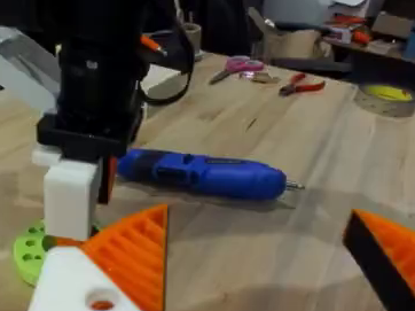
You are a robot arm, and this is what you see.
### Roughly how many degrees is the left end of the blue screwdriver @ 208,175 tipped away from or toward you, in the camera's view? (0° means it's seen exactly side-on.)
4° away

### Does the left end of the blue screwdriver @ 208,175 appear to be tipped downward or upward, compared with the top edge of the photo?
Up

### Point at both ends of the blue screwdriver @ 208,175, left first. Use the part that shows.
118,161 and 303,190

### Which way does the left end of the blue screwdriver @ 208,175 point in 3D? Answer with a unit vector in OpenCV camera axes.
x=-0.98, y=-0.15, z=0.08

